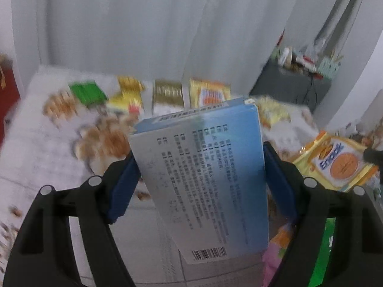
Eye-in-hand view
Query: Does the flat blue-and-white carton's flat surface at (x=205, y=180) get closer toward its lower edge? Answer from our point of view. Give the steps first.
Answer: Normal (right, down, forward): (-0.02, 0.35, -0.94)
Result: no
